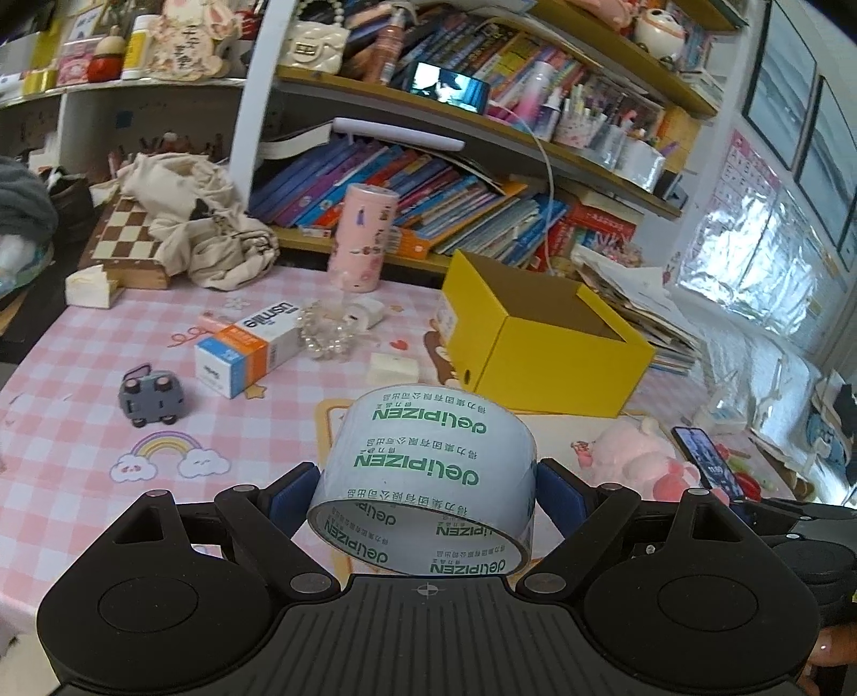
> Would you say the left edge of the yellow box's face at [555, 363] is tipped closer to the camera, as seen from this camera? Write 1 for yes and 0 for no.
1
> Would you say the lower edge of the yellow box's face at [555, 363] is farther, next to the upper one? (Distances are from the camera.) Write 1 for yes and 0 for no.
1
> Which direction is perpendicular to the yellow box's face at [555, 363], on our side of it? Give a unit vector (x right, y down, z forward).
(0.19, 0.54, -0.82)
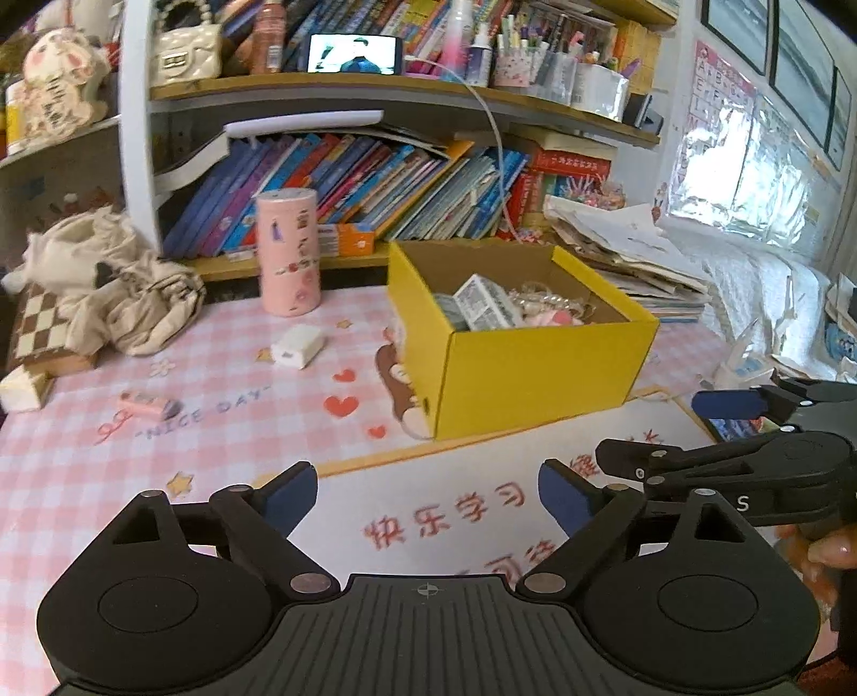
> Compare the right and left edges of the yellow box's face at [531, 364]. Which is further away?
Right
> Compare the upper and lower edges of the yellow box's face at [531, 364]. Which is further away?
Lower
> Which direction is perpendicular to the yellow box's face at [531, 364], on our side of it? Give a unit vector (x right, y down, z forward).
(0.29, 0.55, -0.78)
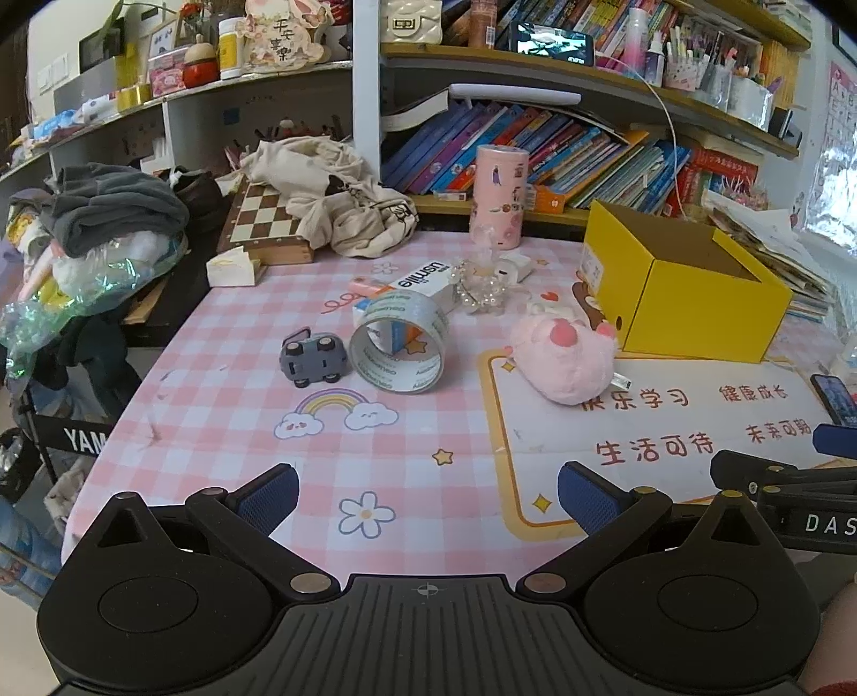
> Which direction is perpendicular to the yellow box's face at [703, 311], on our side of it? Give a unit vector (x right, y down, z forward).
(-0.05, 0.60, -0.80)
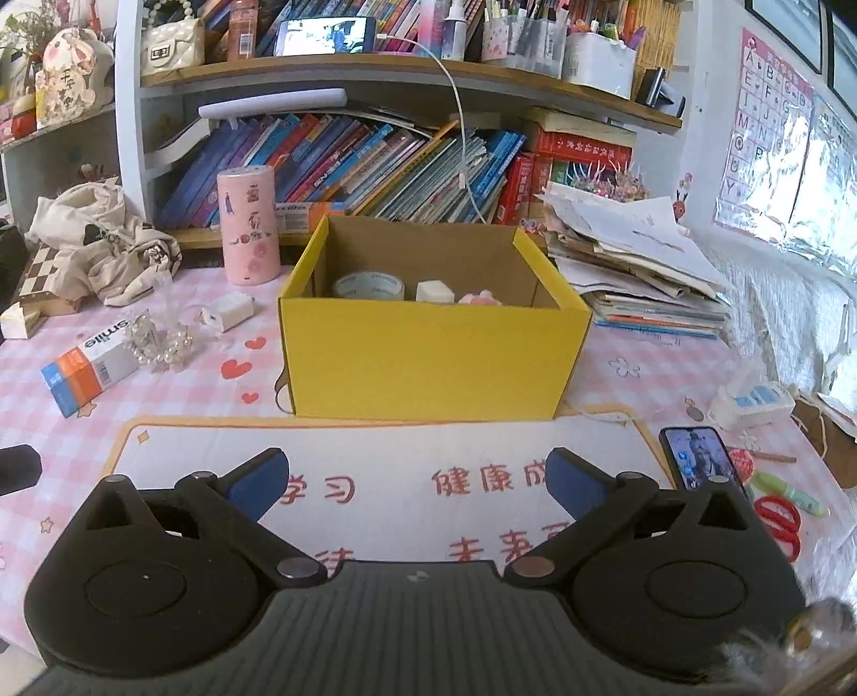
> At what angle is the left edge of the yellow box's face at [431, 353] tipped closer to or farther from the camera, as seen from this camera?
6° closer
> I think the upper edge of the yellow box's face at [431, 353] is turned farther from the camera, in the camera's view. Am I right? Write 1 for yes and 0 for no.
0
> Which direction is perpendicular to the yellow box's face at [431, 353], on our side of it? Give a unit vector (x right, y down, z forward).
(0.08, 0.58, -0.81)
